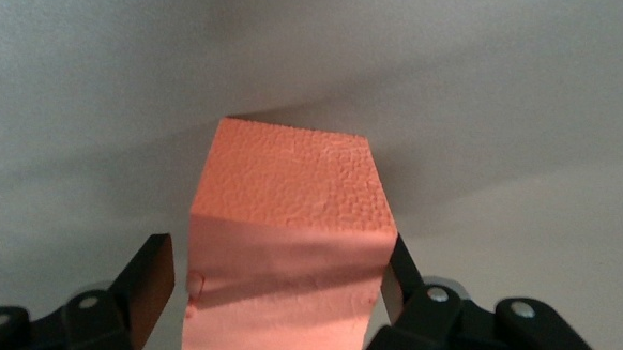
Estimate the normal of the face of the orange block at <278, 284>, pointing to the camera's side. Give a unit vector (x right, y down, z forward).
x=0.04, y=0.49, z=-0.87
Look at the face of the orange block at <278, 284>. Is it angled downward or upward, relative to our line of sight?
down
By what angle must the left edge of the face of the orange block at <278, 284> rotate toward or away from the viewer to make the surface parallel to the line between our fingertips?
turn it away from the viewer by 1 degree
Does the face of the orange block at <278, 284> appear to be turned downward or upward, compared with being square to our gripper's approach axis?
down
